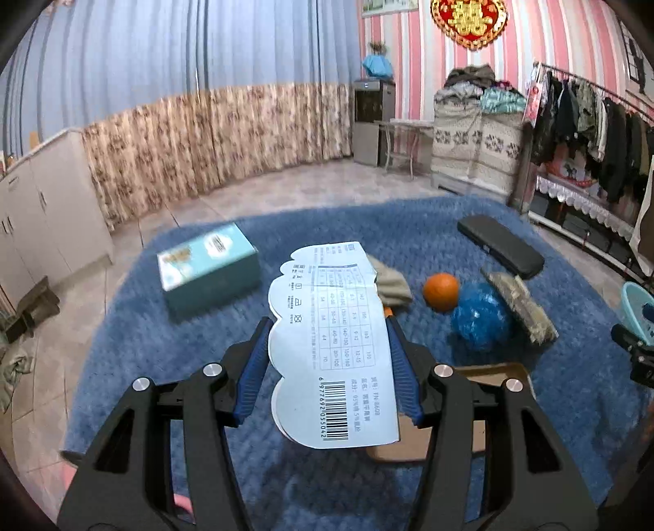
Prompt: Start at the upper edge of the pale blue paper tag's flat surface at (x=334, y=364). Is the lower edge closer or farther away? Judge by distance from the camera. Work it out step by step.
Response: Normal (right, down, forward): [-0.10, -0.57, -0.82]
Result: closer

